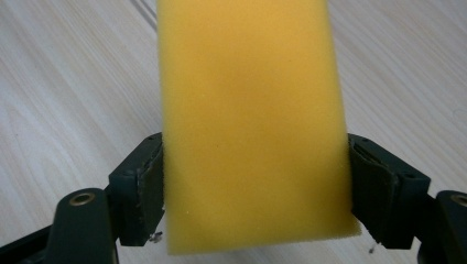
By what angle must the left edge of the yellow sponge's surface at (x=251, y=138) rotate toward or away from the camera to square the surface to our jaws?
0°
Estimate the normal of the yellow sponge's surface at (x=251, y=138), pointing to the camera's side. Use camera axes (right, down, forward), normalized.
x=0.01, y=-0.09, z=-1.00
